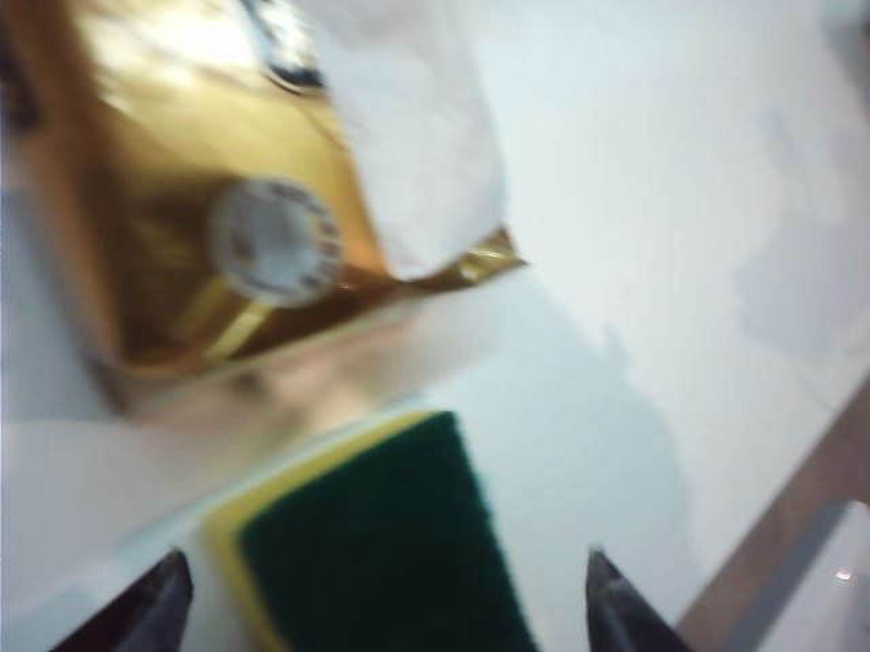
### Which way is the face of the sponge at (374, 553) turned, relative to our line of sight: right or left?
right

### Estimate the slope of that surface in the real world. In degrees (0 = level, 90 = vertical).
1 degree

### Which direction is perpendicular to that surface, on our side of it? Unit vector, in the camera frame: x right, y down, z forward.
x=0.59, y=-0.16, z=-0.79

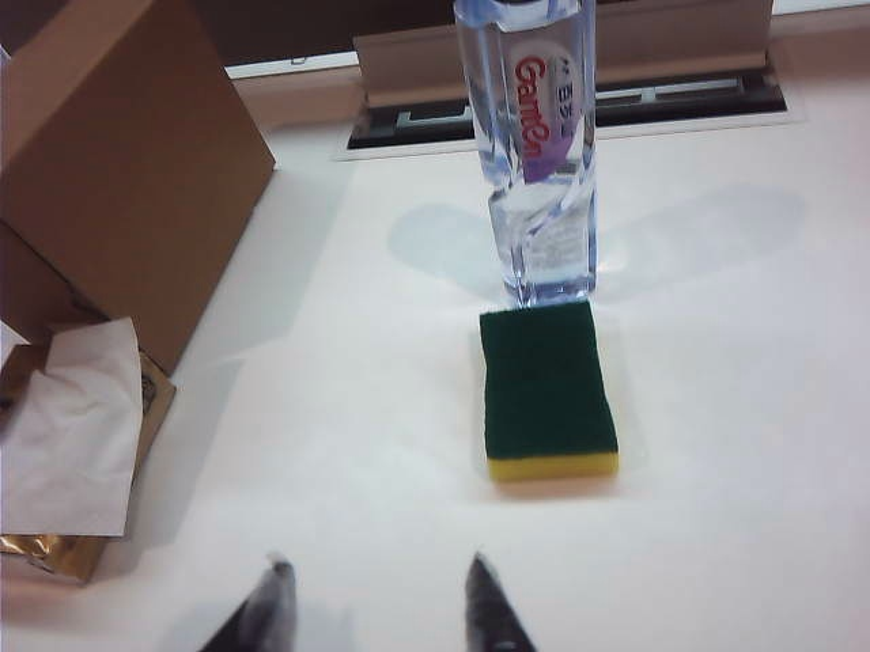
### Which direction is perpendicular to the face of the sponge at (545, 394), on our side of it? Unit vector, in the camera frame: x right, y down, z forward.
x=-0.20, y=-0.58, z=-0.79

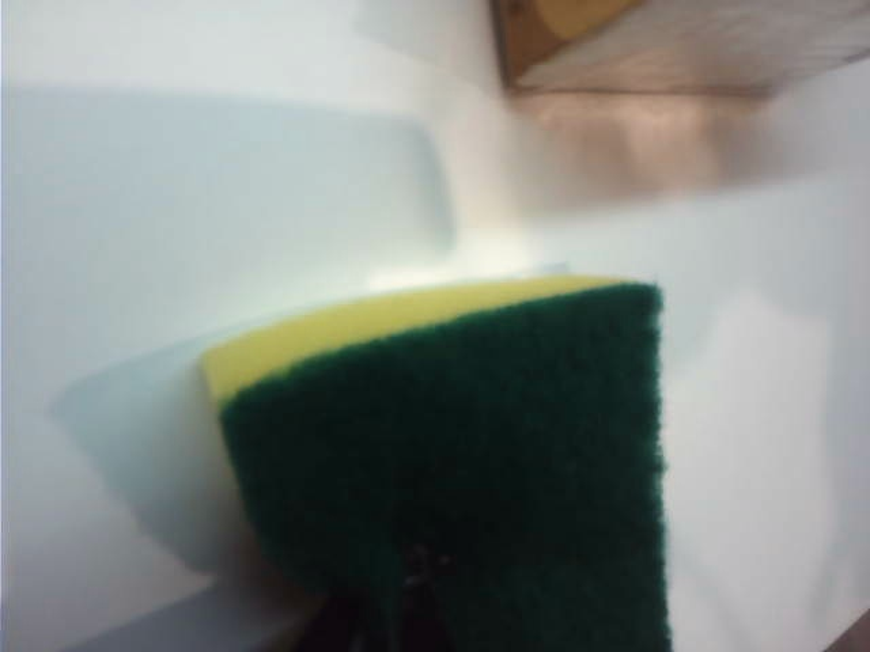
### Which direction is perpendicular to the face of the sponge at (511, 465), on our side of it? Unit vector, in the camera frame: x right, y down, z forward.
x=0.40, y=0.07, z=-0.91

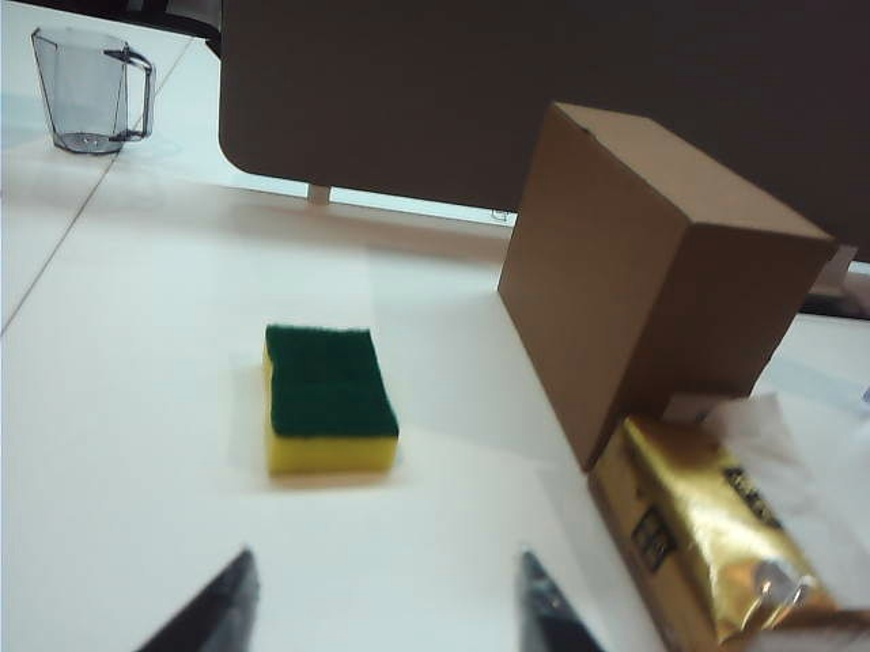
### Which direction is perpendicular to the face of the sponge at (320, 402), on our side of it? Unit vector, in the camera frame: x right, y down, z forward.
x=0.24, y=-0.82, z=-0.52

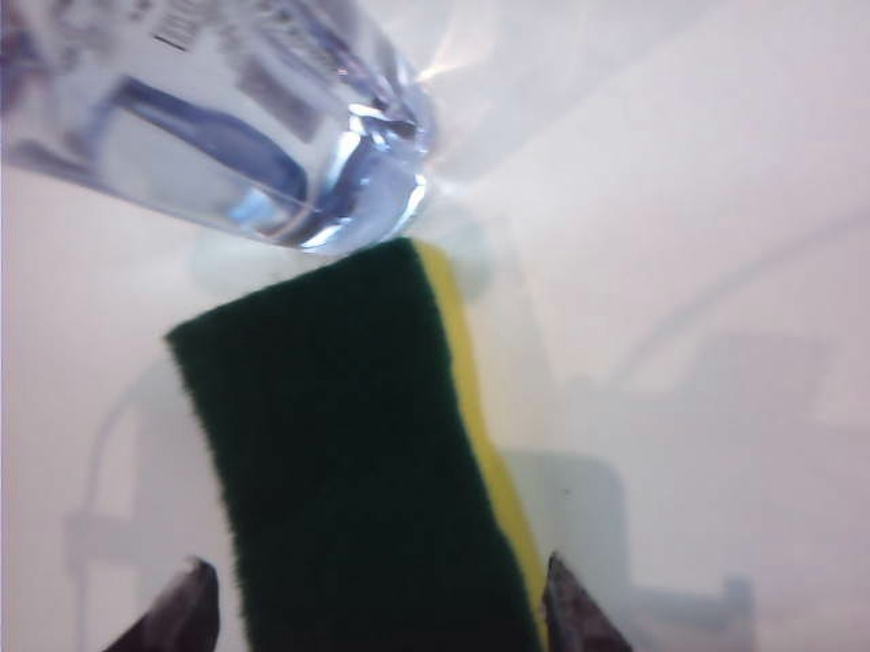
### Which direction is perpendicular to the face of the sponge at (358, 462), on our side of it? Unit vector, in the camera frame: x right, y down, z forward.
x=-0.32, y=-0.02, z=-0.95

